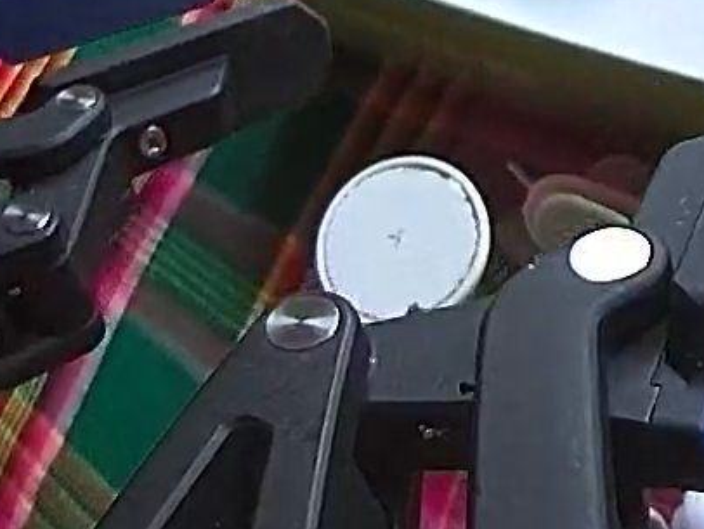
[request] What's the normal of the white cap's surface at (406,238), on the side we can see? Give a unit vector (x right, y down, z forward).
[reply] (-0.46, -0.44, -0.77)
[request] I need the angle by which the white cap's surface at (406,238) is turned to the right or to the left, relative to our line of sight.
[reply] 28 degrees left
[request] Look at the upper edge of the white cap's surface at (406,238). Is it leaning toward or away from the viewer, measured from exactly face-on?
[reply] Away
